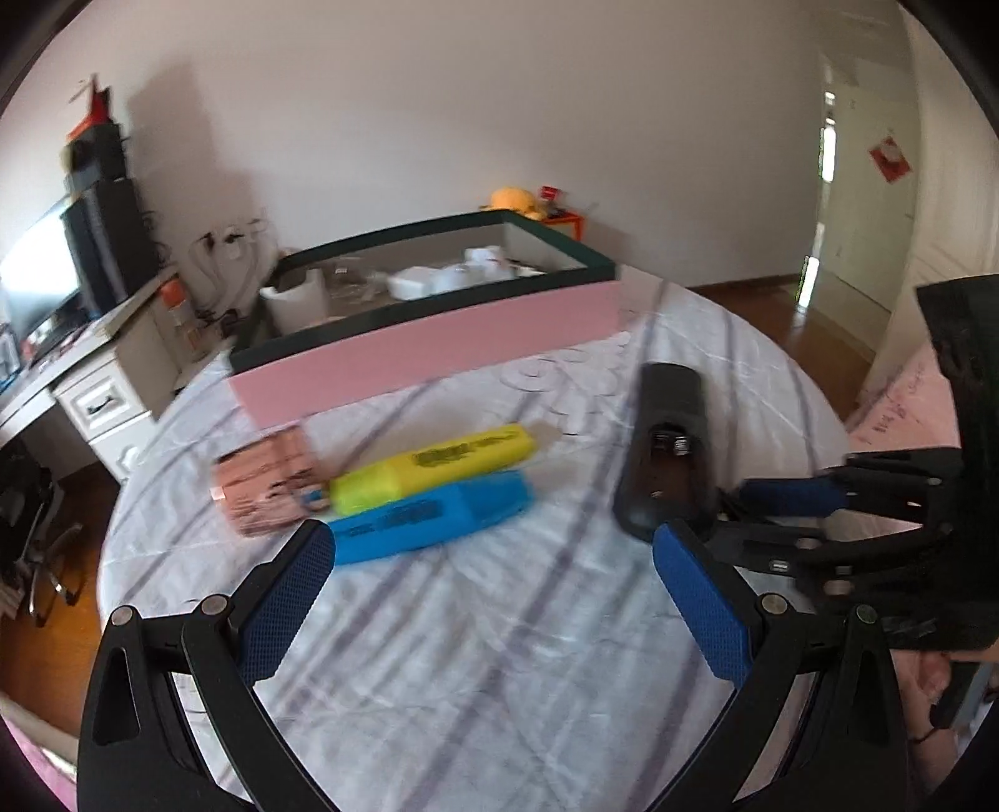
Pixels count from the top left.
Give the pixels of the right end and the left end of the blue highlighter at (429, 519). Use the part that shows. (529, 485) and (328, 548)
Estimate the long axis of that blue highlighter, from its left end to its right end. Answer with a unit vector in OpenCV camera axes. x=0.94, y=-0.29, z=0.20
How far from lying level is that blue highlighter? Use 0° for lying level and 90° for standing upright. 2 deg
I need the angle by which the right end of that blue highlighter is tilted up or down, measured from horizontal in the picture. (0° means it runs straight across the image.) Up by 17 deg
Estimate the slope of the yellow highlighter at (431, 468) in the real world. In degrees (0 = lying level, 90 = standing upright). 5 deg
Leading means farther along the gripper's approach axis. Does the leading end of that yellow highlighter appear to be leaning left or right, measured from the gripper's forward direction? Right
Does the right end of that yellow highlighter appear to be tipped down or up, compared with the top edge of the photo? Up
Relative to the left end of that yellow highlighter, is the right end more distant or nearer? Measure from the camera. More distant
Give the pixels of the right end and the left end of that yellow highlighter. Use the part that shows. (533, 434) and (328, 499)
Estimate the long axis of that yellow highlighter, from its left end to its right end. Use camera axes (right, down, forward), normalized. x=0.90, y=-0.27, z=0.34
